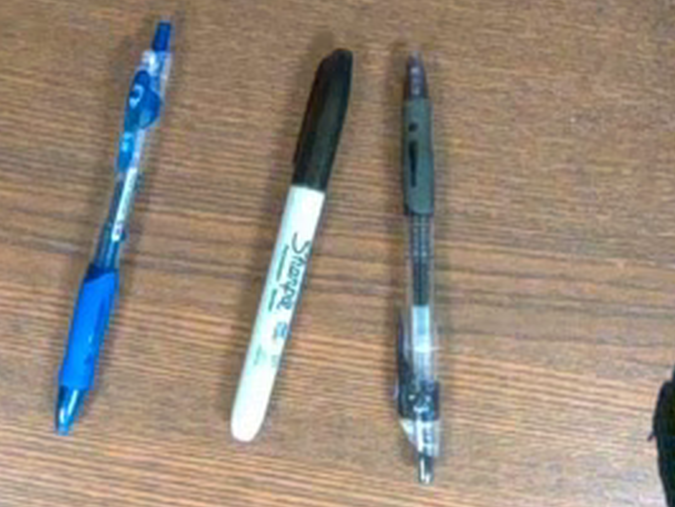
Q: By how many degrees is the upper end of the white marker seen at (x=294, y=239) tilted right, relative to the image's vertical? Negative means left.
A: 14
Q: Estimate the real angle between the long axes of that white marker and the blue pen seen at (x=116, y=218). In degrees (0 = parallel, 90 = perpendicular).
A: 2 degrees
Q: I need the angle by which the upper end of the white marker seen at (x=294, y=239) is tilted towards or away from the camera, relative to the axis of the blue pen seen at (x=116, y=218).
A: 0 degrees
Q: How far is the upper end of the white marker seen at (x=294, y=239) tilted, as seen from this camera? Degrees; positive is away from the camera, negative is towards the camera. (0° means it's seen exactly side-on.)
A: -1
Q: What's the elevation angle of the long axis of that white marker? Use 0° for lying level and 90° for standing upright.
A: 0 degrees
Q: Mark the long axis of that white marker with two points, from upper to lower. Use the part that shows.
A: (x=341, y=50) and (x=243, y=440)
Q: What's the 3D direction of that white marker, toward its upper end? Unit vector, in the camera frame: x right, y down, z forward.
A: x=0.24, y=-0.97, z=-0.01
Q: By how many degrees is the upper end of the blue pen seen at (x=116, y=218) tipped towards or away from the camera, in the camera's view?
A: 2 degrees towards
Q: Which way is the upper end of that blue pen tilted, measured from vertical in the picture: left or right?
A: right
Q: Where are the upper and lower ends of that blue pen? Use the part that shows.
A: (x=166, y=21) and (x=63, y=432)
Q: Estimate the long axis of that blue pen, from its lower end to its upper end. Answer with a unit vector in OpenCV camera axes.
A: x=0.22, y=-0.98, z=-0.02
